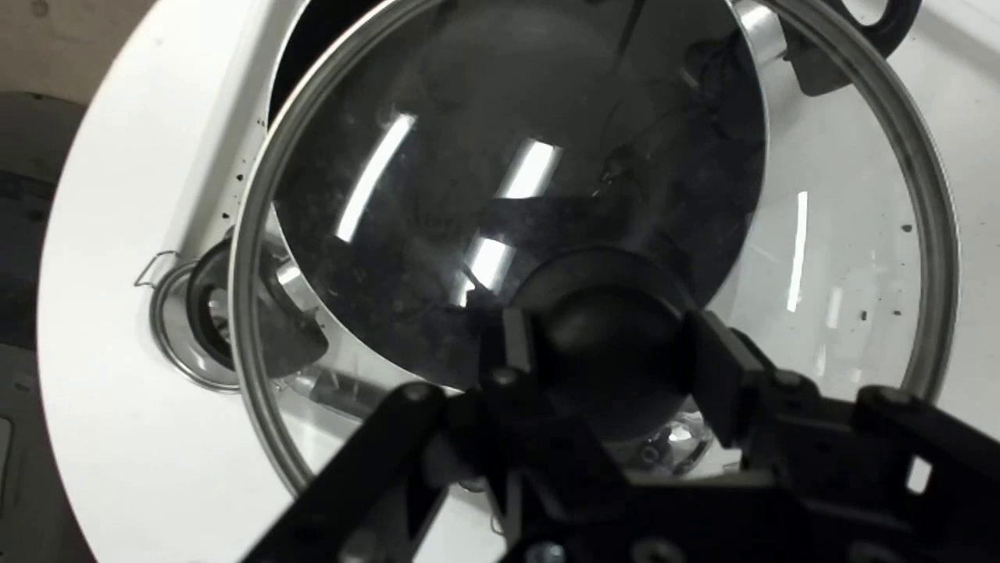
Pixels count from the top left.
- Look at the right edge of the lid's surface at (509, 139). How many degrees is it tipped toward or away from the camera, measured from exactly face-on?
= 1° toward
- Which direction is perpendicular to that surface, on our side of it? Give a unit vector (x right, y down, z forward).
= [-0.04, 0.13, -0.99]
